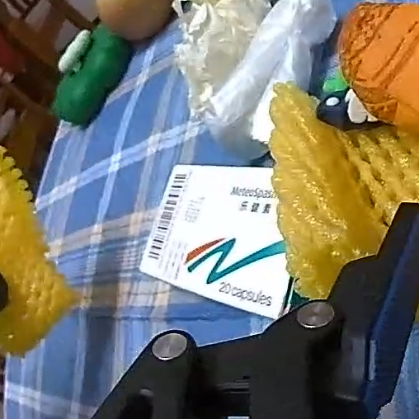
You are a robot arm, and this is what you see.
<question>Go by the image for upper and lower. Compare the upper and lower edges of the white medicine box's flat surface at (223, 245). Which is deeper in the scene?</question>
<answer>upper</answer>
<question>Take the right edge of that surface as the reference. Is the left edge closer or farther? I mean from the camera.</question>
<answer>farther</answer>
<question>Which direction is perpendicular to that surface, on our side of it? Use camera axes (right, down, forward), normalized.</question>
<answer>[-0.75, -0.38, -0.54]</answer>
